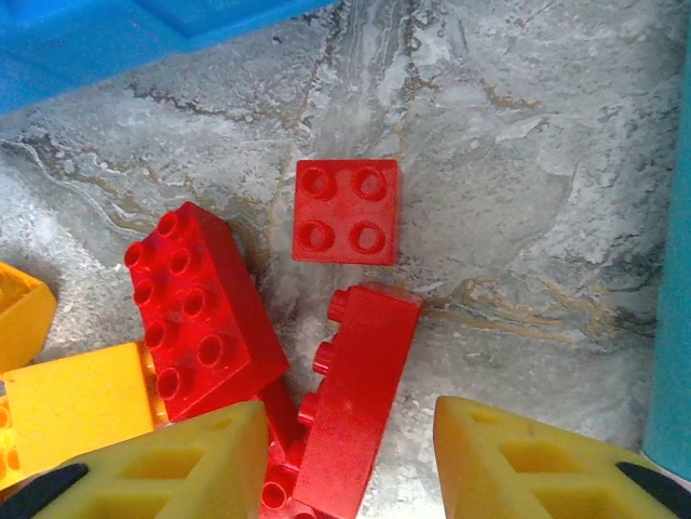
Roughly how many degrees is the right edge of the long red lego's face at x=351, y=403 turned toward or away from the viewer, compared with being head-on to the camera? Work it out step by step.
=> Normal (right, down, forward): (-0.26, 0.00, -0.96)
Result: toward the viewer by 15 degrees
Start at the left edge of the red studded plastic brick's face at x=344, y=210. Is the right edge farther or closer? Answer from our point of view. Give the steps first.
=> Normal (right, down, forward): (-0.19, 0.00, -0.98)
Result: closer
